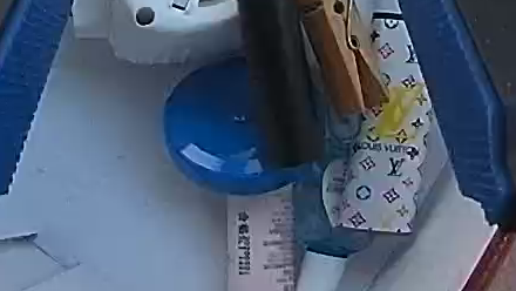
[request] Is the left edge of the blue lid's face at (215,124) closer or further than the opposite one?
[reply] Further
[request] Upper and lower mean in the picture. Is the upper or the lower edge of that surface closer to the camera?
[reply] Lower
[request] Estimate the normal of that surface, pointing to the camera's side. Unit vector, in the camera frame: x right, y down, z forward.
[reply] (-0.22, -0.37, -0.90)
